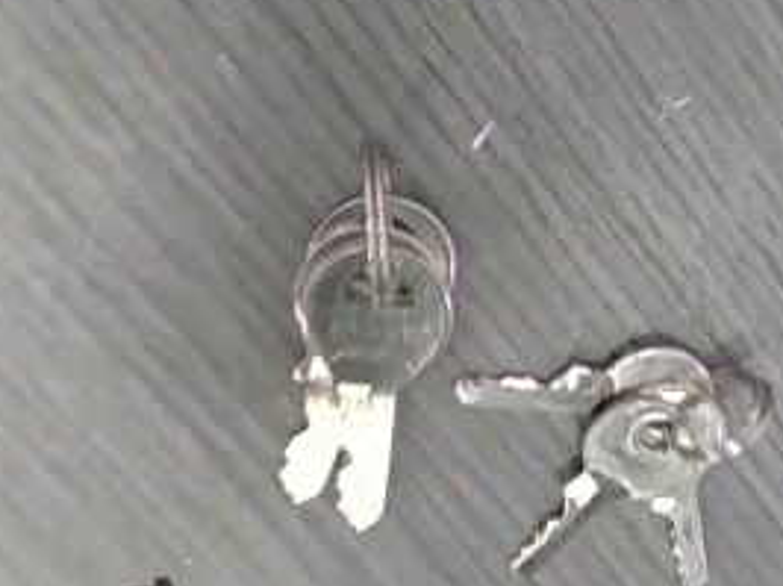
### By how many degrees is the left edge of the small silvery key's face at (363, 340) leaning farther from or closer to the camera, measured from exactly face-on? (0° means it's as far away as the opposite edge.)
1 degree farther

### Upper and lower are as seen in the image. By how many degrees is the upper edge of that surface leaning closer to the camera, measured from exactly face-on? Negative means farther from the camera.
20

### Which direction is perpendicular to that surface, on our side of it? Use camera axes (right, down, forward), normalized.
x=0.01, y=0.31, z=-0.95

